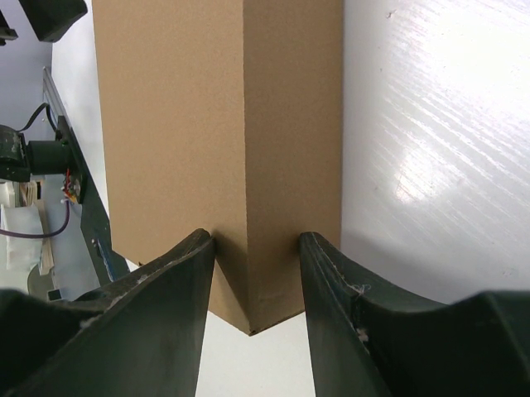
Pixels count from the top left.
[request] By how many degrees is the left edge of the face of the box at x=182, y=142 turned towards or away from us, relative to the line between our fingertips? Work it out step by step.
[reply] Normal (right, down, forward): x=-0.74, y=0.09, z=-0.67
Line between the fingertips: x=1.00, y=0.01, z=0.01
Result: 48° away
